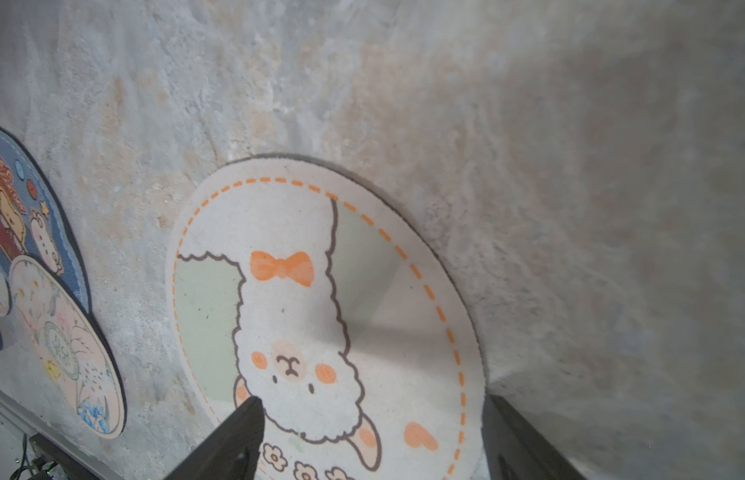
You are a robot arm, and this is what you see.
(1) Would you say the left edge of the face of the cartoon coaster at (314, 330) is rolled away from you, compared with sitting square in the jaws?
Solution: Yes.
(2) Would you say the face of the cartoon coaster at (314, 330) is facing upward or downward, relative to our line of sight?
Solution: Downward.
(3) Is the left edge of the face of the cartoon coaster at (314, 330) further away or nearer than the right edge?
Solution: Further away.
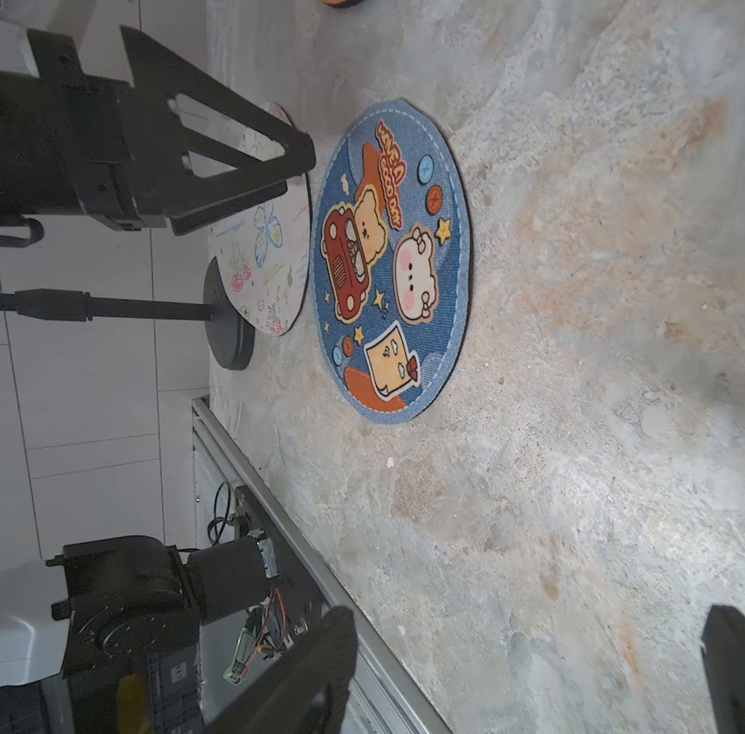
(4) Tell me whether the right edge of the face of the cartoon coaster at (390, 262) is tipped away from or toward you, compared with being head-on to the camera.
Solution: Toward me.
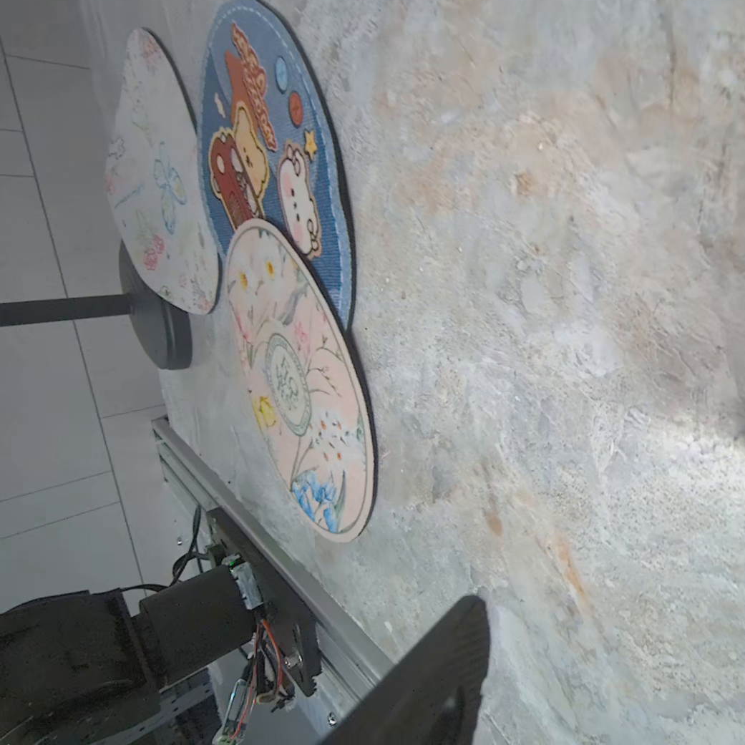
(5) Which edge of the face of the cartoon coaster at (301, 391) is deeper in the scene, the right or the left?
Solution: The left edge.
